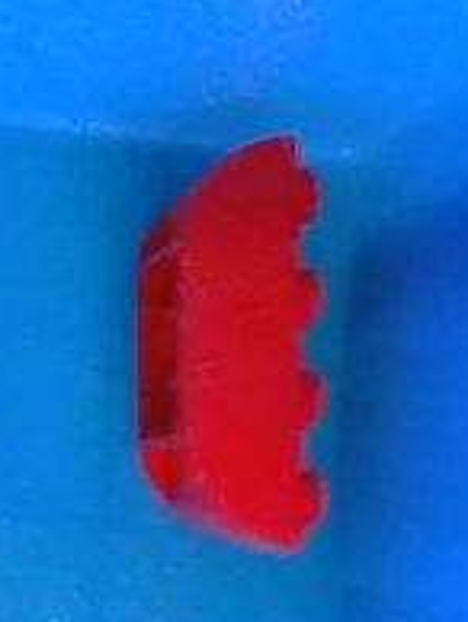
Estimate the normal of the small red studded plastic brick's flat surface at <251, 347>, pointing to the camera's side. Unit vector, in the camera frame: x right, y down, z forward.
[0.22, -0.11, -0.97]
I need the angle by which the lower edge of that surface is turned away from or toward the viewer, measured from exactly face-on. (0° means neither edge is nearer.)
toward the viewer by 5 degrees
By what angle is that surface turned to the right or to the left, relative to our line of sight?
to the right by 14 degrees
